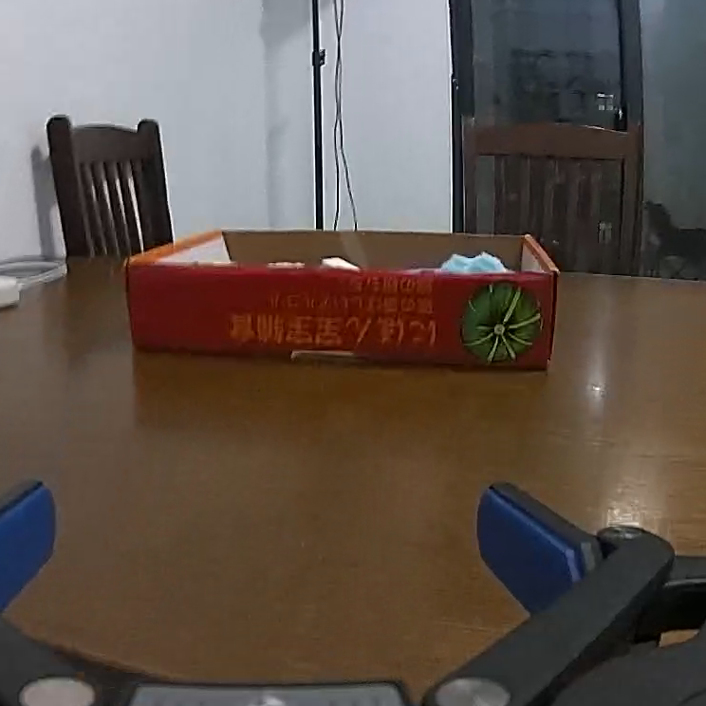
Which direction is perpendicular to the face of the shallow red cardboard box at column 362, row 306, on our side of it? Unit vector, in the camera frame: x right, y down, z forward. (-0.16, 0.31, -0.94)
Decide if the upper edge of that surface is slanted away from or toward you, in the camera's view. Toward.
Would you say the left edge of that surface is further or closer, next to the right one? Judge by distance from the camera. Further.
